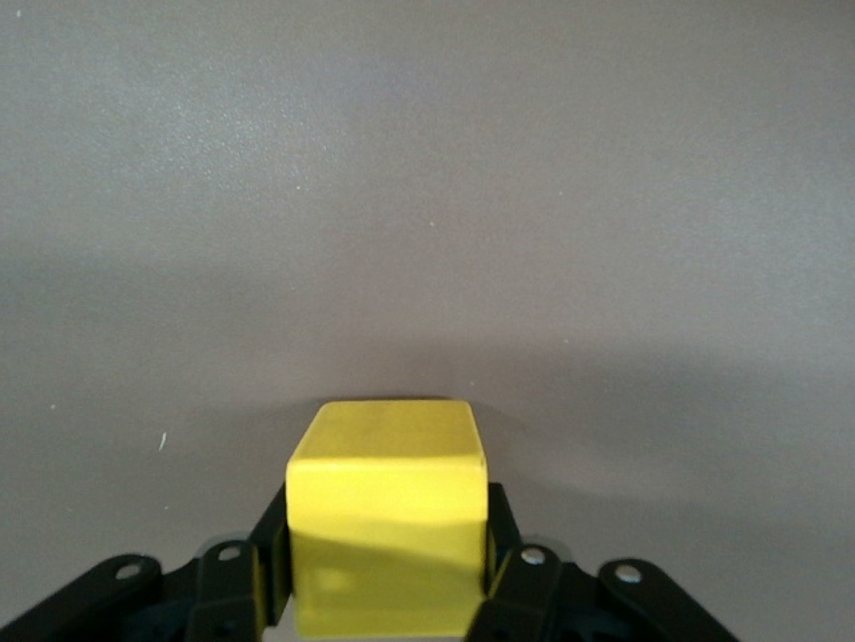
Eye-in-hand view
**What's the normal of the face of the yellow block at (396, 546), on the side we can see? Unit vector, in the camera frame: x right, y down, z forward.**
x=0.01, y=0.06, z=-1.00

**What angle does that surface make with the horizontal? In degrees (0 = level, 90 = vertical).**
4 deg

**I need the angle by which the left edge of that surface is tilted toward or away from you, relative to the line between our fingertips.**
0 deg

